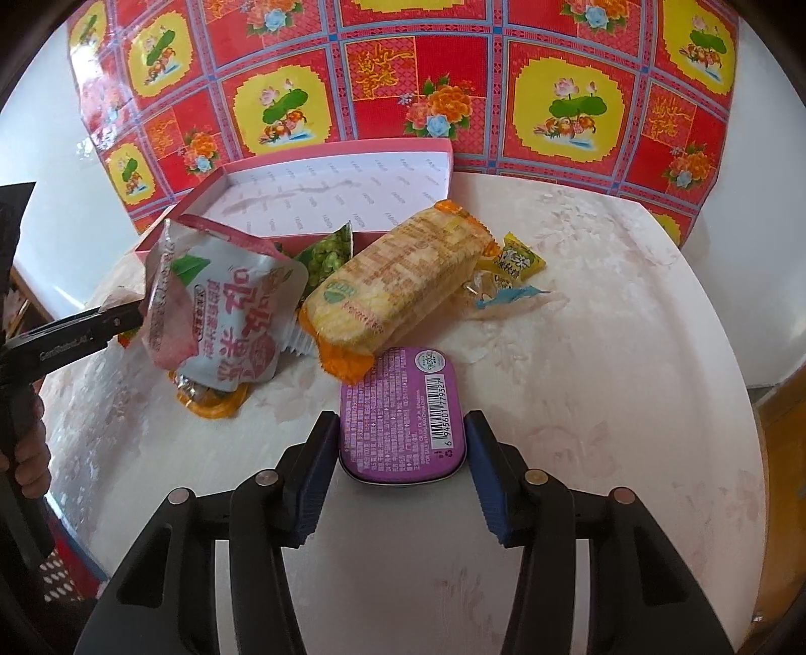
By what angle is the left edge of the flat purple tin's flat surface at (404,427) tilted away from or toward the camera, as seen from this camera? 3° away from the camera.
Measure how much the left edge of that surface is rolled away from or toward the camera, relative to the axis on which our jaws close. 3° away from the camera.
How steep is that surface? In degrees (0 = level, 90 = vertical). 2°.
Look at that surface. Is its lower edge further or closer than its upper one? Closer.
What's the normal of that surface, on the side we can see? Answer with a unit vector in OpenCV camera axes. (-0.05, -0.60, -0.80)
